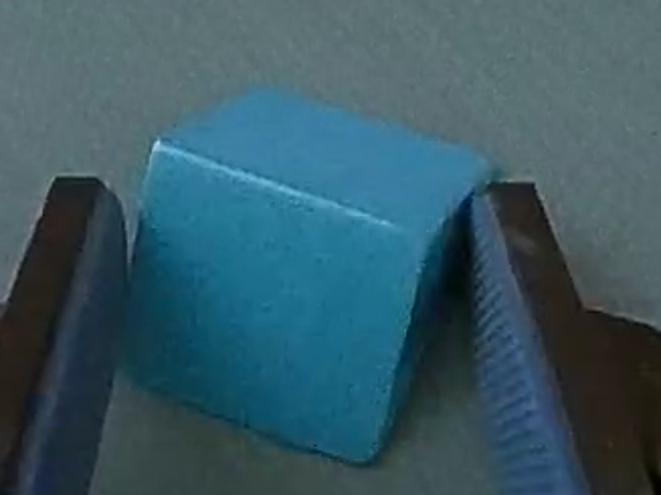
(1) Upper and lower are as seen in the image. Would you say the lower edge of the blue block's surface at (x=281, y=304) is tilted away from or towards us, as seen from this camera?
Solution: Away from us.
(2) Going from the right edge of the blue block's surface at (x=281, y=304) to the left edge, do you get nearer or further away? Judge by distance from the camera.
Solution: Further away.
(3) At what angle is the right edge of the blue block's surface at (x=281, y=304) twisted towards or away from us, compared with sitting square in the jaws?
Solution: Towards us by 19 deg.
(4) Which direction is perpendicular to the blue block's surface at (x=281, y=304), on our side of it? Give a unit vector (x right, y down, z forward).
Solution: [-0.28, 0.32, -0.90]
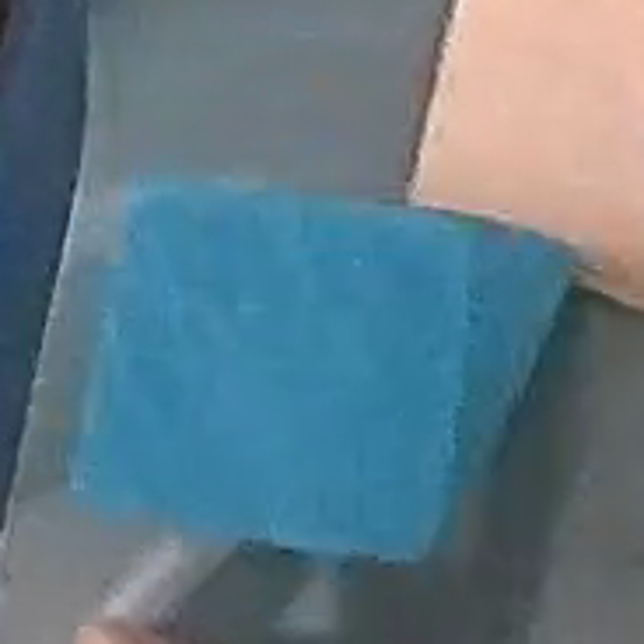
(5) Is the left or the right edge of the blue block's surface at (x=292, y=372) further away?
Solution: The left edge.
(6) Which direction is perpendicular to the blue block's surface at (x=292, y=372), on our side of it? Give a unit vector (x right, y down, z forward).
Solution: [-0.31, -0.06, -0.95]
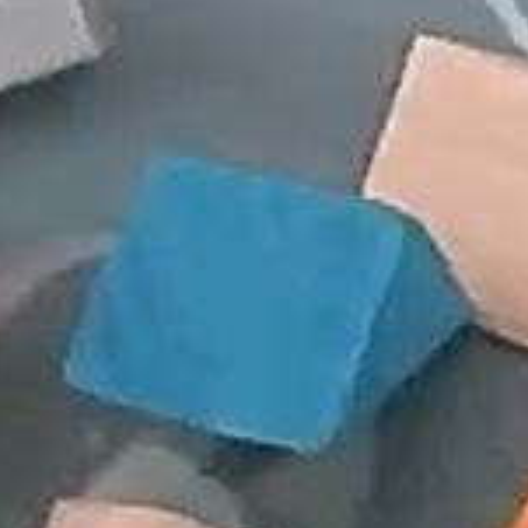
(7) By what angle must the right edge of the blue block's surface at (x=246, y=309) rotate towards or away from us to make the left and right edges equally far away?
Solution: Turn it away from us by 16 deg.
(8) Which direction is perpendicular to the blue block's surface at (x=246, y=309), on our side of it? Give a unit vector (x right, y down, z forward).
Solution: [-0.25, -0.38, -0.89]
